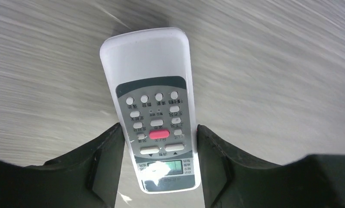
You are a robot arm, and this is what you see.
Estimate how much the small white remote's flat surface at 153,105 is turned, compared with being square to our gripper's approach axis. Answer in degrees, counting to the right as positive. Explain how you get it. Normal (right, down, forward): (0.04, 0.43, -0.90)
Fingers: (-0.04, -0.76, 0.64)
Result: 0
